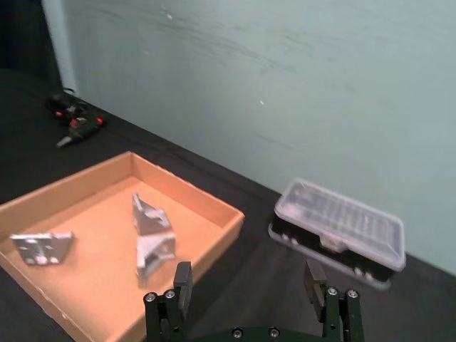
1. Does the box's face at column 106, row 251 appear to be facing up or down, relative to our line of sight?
up
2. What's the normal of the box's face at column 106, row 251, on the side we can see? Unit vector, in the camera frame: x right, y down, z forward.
[0.17, -0.83, -0.53]
